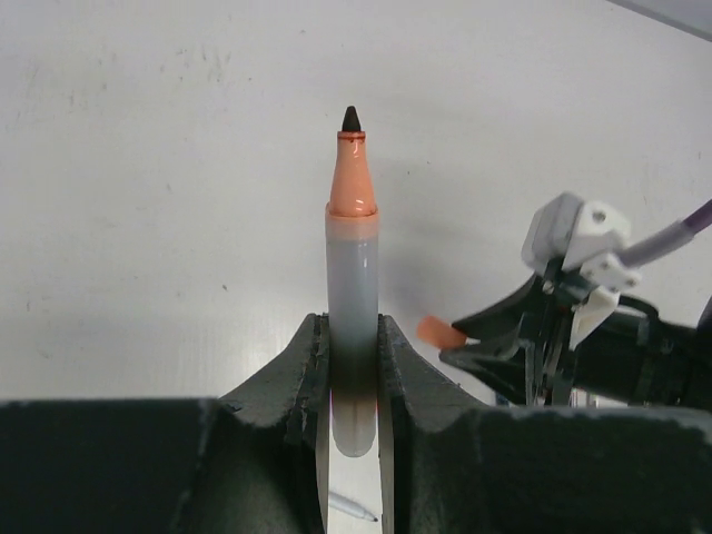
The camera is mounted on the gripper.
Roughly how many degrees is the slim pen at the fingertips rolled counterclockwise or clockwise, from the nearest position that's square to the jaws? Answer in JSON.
{"direction": "none", "degrees": 0}
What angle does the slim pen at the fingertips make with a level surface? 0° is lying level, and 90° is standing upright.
24°.
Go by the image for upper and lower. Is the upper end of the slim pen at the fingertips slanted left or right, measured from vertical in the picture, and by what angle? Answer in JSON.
{"direction": "none", "degrees": 0}
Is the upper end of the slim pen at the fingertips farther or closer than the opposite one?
Closer.
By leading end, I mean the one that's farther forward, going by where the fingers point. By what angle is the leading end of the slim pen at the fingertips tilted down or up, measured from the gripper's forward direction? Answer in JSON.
{"direction": "up", "degrees": 56}
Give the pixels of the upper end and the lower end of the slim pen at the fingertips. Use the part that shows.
350,107 and 353,456
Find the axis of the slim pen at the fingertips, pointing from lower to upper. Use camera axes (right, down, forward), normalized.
[0.00, -0.96, -0.27]
